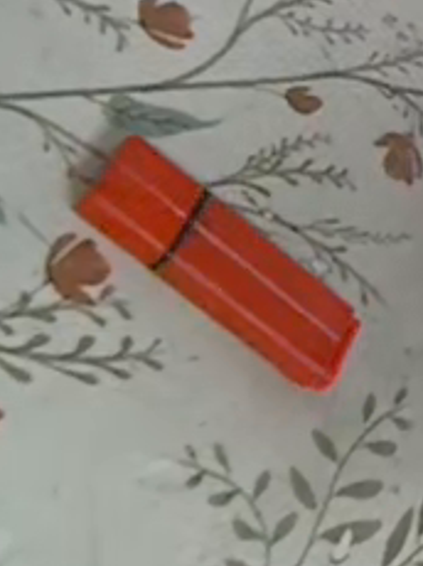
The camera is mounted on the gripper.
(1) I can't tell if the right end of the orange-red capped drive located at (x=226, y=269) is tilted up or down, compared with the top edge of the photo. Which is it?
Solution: Down
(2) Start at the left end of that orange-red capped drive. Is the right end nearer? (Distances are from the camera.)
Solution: No
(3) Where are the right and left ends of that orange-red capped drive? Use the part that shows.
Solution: (x=350, y=365) and (x=96, y=168)
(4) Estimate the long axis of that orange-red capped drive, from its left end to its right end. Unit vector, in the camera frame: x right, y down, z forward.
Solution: (0.78, 0.61, 0.16)
